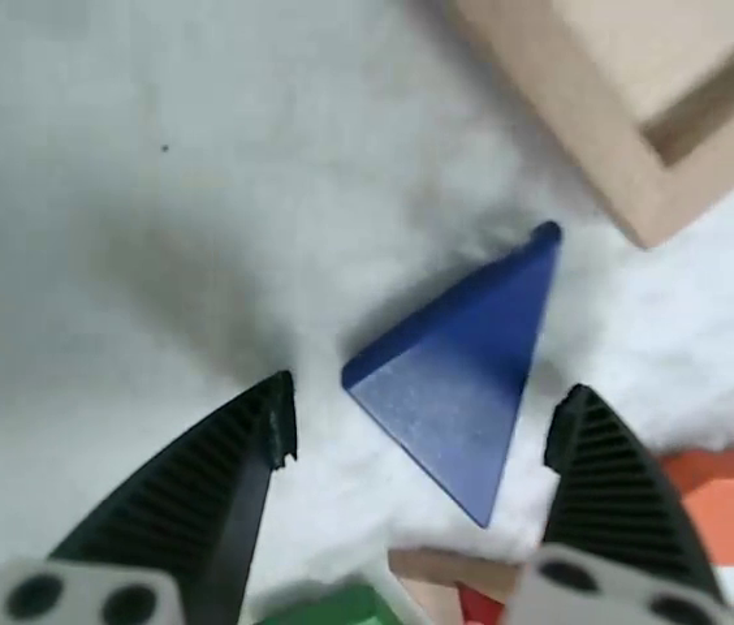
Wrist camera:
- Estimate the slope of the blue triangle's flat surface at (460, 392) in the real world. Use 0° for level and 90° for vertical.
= 2°
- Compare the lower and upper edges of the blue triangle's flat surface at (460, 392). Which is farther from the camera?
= Lower
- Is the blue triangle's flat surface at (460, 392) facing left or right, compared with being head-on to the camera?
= Right
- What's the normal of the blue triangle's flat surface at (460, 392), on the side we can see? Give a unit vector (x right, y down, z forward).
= [0.12, 0.40, -0.91]
